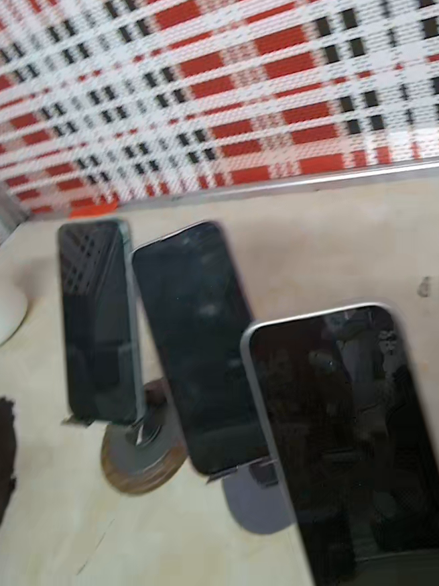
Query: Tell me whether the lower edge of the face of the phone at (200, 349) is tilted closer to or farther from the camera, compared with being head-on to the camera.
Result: Farther.
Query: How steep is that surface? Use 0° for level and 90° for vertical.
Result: 54°.
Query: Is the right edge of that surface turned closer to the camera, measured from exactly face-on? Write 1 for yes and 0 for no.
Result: 1
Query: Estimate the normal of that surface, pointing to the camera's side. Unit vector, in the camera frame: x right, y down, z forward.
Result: x=-0.13, y=0.15, z=-0.98
